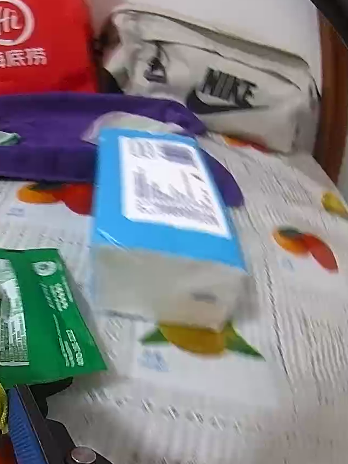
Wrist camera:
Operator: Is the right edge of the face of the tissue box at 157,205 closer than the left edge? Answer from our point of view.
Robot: no
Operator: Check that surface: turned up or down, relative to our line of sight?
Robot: up
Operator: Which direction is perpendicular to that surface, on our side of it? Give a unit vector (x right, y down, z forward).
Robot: x=0.21, y=-0.77, z=-0.61
